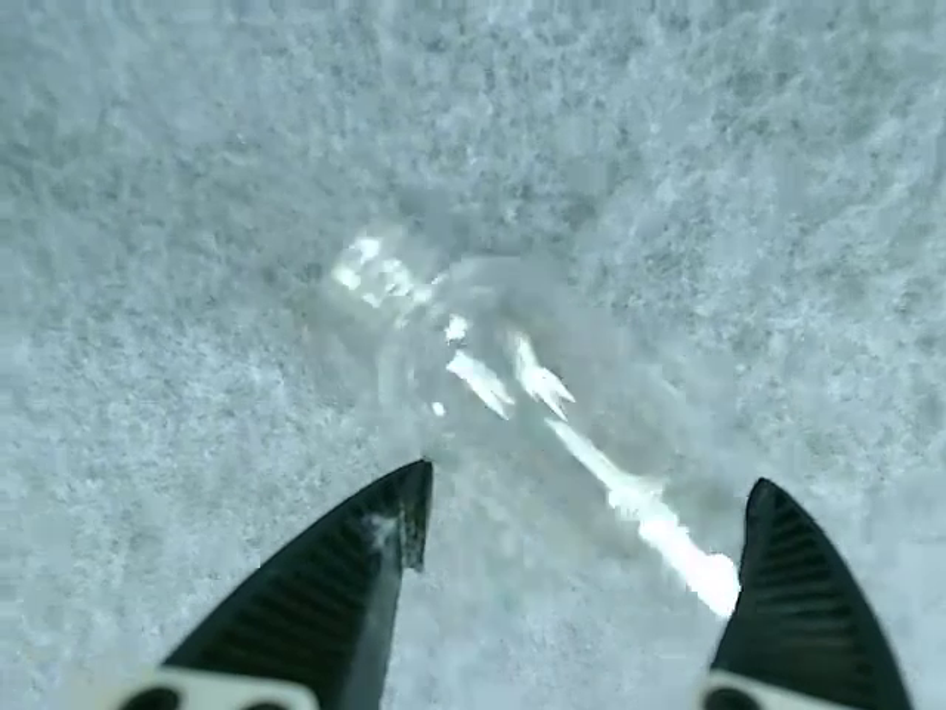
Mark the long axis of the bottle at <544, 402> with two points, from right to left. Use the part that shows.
<766, 564> and <340, 253>

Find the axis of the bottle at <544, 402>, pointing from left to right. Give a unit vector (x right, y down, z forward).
[0.79, 0.57, 0.22]

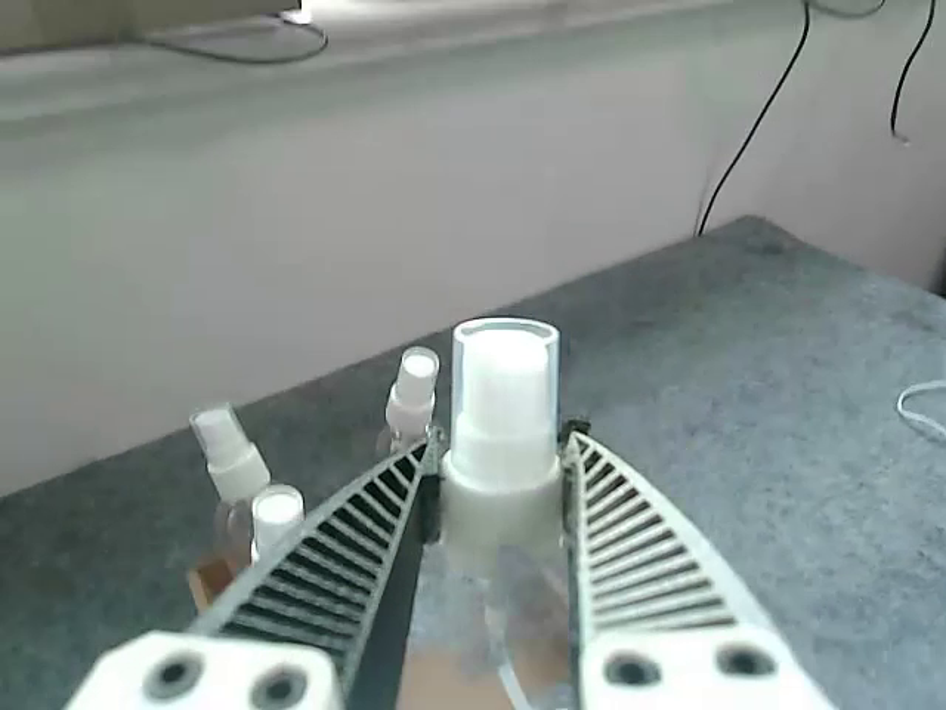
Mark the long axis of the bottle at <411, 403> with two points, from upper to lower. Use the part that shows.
<423, 347> and <398, 459>

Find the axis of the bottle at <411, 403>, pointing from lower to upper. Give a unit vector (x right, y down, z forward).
[0.22, -0.78, -0.59]

